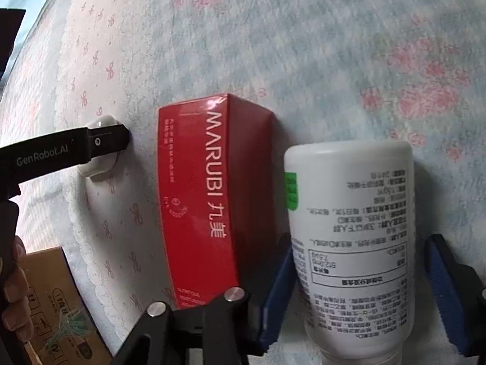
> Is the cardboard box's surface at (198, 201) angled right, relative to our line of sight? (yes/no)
no
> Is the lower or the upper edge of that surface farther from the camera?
the lower edge
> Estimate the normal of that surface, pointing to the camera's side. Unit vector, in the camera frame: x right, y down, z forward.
(-0.48, 0.07, -0.88)
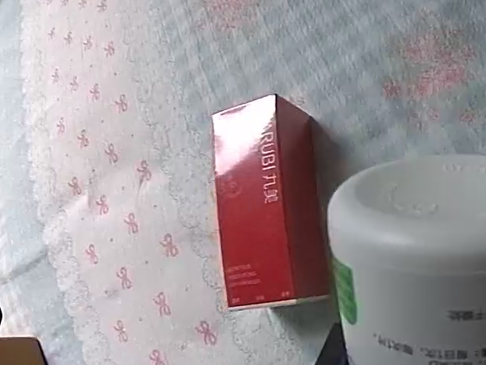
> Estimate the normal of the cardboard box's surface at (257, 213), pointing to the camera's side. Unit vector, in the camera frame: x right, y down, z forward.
(-0.54, -0.16, -0.82)
